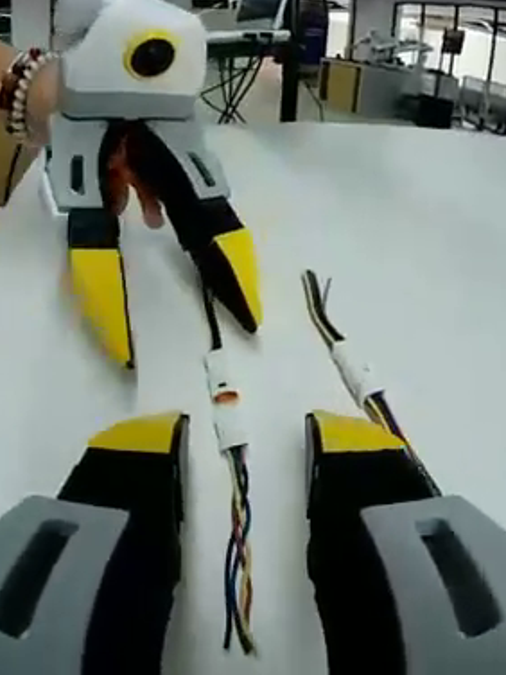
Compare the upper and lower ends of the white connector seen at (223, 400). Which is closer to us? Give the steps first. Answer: Ends: upper (211, 350); lower (236, 449)
Axis, lower to upper (right, down, forward): [-0.25, -0.71, 0.66]
Result: Lower.
